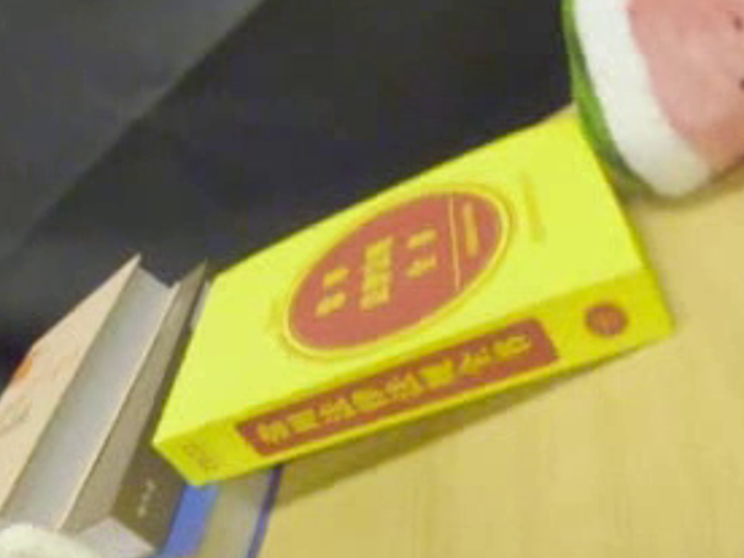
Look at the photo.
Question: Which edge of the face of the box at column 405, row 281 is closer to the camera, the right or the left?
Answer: Right

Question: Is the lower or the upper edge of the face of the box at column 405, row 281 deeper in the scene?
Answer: Upper

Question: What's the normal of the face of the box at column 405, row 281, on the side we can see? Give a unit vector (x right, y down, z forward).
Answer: [-0.52, -0.72, -0.46]

